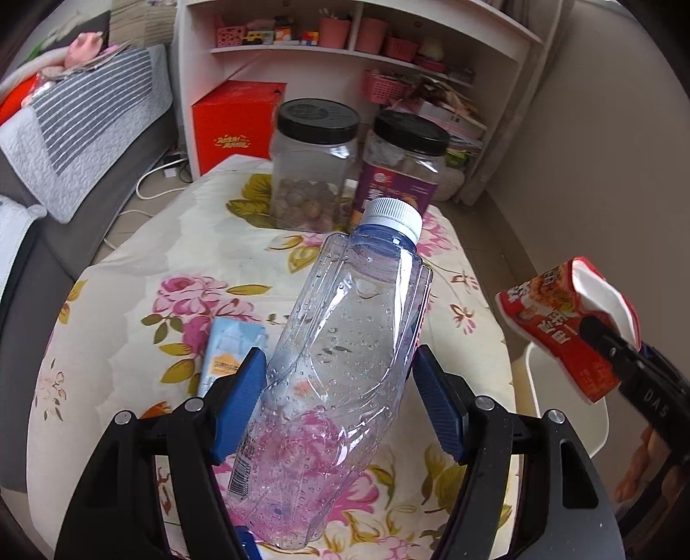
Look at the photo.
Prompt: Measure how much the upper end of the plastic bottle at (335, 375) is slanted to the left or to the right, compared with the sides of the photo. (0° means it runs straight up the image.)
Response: right by 24 deg

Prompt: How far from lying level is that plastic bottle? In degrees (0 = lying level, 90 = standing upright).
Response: 21 deg

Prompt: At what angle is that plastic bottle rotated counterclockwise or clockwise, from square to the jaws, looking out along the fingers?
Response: CW by 26 deg

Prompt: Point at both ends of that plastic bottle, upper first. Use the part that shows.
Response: (405, 202) and (256, 537)

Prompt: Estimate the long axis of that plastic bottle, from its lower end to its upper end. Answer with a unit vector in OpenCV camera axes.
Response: x=0.39, y=-0.88, z=0.27

